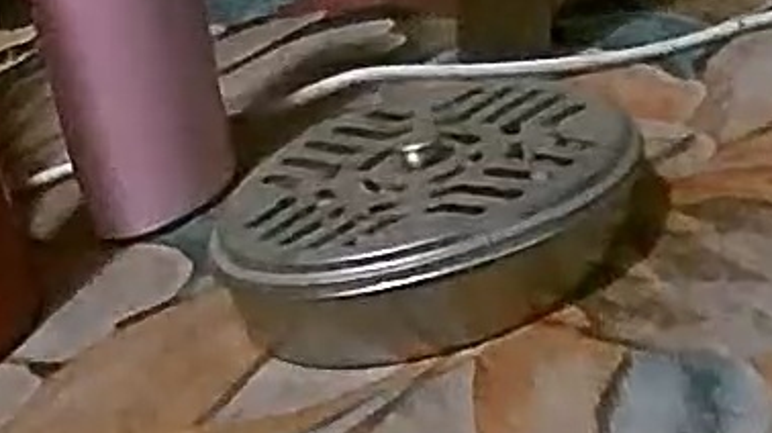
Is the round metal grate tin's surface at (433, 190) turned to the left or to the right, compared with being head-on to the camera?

to the left

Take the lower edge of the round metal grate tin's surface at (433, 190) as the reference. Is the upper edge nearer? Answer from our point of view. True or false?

false

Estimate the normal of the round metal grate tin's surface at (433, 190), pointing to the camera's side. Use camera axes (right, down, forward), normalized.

x=-0.21, y=-0.88, z=-0.44

